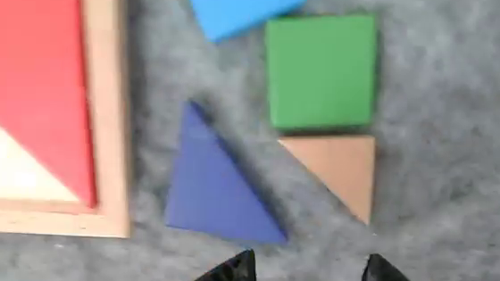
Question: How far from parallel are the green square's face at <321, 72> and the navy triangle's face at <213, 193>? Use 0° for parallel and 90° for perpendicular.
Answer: 3 deg

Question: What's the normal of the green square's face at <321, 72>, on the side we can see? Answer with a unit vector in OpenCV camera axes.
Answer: (-0.08, 0.21, -0.98)

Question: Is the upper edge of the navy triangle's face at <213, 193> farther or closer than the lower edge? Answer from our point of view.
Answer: closer

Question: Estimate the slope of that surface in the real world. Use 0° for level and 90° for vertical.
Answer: 2 deg

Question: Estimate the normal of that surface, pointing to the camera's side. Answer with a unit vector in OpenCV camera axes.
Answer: (-0.03, 0.18, -0.98)

